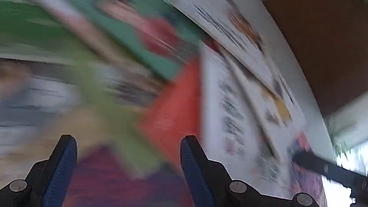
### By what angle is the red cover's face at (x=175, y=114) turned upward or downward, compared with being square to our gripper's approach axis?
Up by 41 degrees

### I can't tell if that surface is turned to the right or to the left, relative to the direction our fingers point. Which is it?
Right

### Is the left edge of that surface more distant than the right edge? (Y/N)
N

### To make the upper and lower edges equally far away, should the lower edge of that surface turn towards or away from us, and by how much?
Turn it away from us by 20 degrees

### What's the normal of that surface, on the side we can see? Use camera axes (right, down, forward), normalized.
(0.55, -0.33, -0.77)

